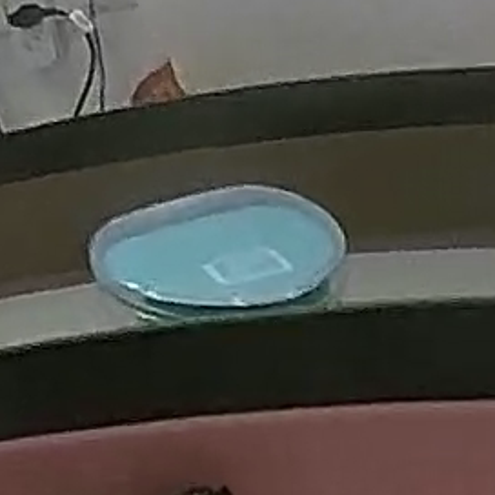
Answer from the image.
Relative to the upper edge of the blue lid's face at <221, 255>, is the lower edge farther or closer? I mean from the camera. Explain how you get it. Normal (right, down, forward): [-0.17, -0.91, -0.38]
Result: closer
